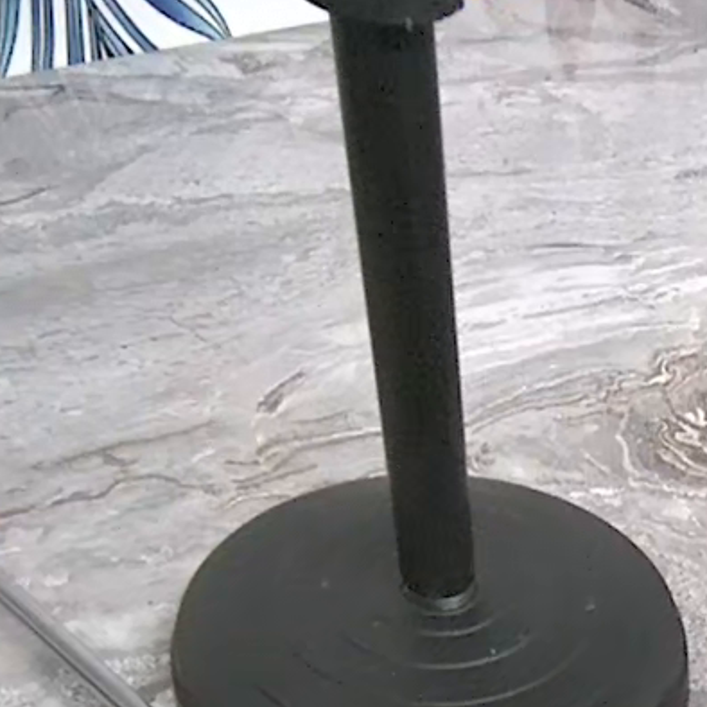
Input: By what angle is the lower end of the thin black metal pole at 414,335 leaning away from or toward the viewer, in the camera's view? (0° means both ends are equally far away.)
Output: Away by 30 deg.
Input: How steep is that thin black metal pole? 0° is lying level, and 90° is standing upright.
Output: 88 deg.
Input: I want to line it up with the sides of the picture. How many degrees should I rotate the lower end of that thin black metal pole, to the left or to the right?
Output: Turn it left by 6 deg.
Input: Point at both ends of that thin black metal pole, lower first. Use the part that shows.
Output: 441,605 and 383,19
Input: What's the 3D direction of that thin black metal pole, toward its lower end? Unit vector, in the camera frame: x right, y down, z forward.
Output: x=0.06, y=0.86, z=0.50
